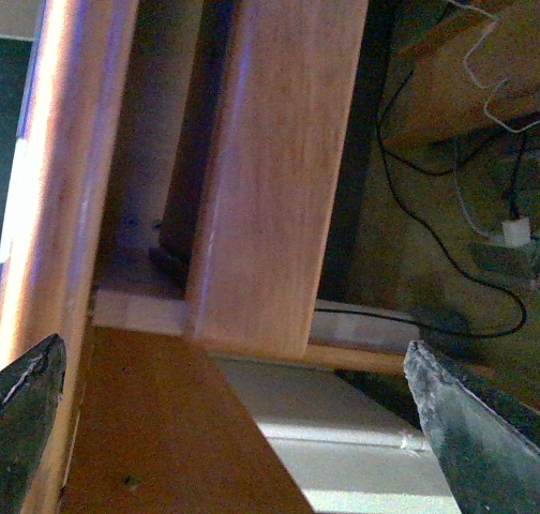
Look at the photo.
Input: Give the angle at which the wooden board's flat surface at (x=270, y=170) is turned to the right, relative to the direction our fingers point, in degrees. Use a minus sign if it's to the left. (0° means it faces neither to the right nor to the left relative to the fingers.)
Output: 6
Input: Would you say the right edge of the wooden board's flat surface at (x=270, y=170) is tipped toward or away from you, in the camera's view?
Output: away
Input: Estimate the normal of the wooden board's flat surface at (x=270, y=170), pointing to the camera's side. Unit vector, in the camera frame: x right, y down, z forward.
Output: x=0.28, y=0.08, z=-0.96
